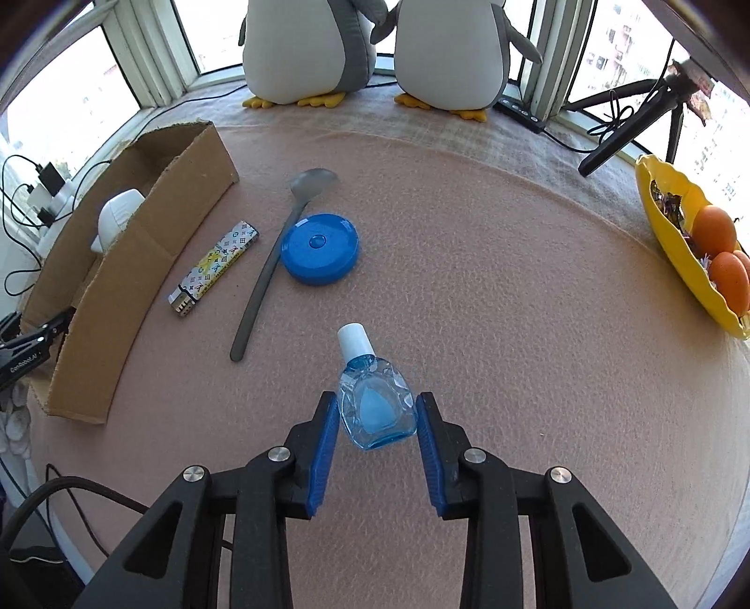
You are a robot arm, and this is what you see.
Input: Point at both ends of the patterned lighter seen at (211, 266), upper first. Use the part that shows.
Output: (252, 226) and (174, 309)
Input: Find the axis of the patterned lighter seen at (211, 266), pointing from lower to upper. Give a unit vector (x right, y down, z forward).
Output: (0.64, -0.71, 0.30)
